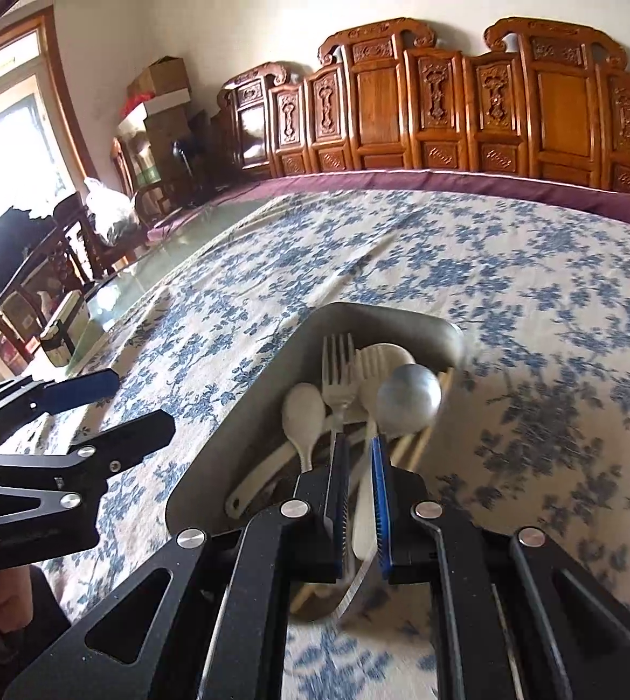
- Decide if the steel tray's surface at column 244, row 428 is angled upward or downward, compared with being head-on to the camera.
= down
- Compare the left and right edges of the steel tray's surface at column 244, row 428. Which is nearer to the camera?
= left
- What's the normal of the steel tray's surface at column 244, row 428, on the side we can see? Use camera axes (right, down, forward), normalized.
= [0.78, 0.12, -0.61]
